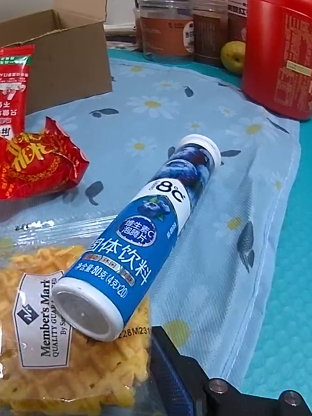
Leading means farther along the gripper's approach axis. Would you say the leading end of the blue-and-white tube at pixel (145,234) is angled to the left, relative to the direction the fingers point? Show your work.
Ends: upper (206,137); lower (77,329)
Axis, lower to upper (right, down, forward): (0.37, -0.53, 0.76)
Fingers: (-0.32, -0.09, 0.94)
Result: No.
